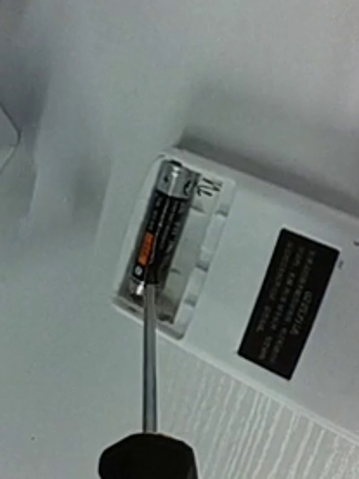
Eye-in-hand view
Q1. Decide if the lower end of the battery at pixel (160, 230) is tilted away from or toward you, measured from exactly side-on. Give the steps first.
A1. Ends: lower (139, 298); upper (182, 163)
Axis, upper to lower (right, down, forward): x=-0.30, y=0.93, z=0.18
Result: Away

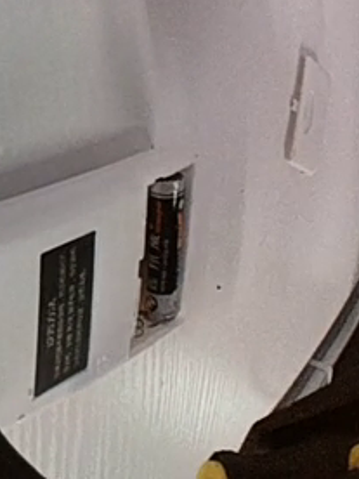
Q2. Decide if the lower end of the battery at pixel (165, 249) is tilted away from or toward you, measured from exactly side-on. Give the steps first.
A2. Ends: lower (159, 323); upper (167, 174)
Axis, upper to lower (right, down, forward): x=-0.02, y=0.91, z=0.41
Result: Away

